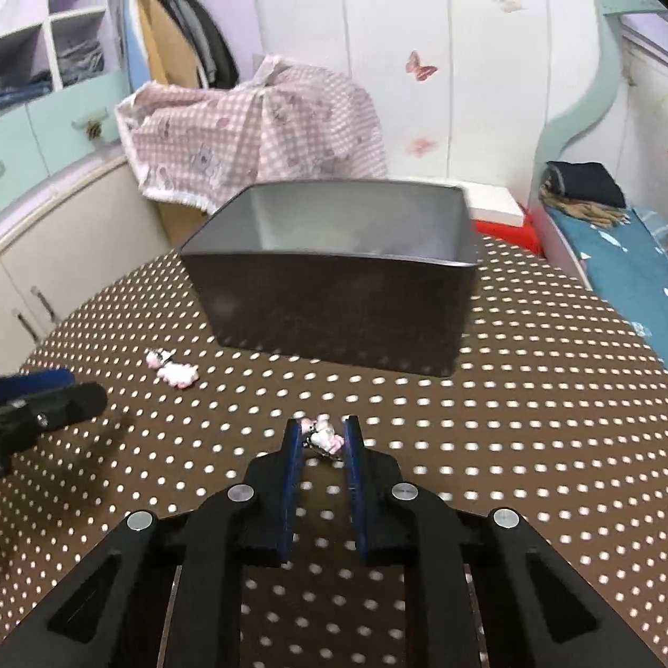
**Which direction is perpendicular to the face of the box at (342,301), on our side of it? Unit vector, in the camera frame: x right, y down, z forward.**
x=-0.24, y=0.71, z=-0.66

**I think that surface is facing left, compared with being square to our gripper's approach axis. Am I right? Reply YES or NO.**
YES

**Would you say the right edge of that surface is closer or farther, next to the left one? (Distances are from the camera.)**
closer

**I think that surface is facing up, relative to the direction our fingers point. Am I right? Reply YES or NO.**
NO

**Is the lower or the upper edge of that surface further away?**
the lower edge

